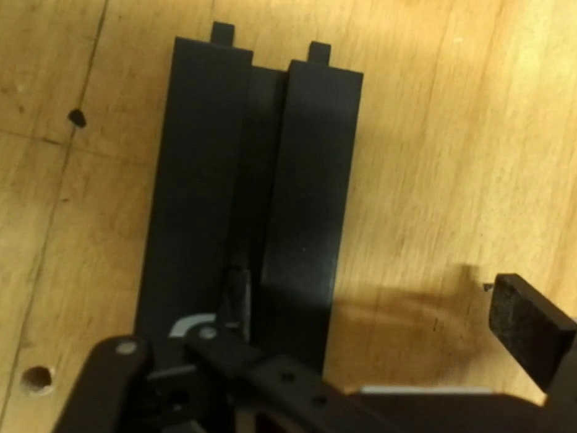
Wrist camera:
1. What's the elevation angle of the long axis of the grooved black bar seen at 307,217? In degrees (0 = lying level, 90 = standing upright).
0°
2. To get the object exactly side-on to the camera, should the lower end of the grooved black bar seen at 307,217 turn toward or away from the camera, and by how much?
turn it away from the camera by 2°
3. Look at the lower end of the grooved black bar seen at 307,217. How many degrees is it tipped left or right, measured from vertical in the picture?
left by 8°
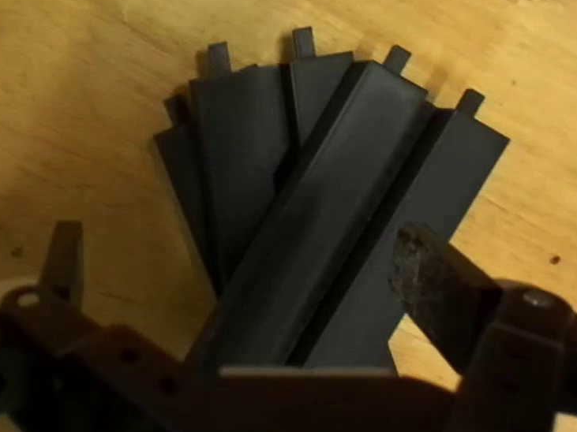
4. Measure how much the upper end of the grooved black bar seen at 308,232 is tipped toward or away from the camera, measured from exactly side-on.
toward by 5°
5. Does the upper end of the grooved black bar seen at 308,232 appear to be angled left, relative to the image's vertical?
no
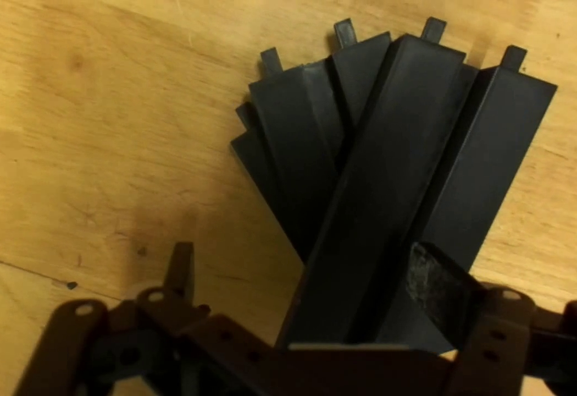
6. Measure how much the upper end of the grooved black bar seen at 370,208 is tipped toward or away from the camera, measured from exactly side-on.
toward by 6°
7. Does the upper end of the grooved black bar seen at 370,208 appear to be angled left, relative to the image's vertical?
no
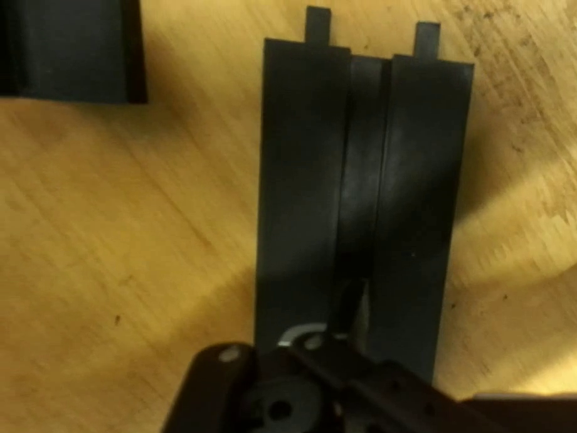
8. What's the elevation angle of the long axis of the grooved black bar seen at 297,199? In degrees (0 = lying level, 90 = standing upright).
1°
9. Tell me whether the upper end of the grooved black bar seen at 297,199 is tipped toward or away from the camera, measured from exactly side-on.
toward
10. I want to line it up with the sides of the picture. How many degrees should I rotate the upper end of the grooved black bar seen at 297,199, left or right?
turn it left by 3°
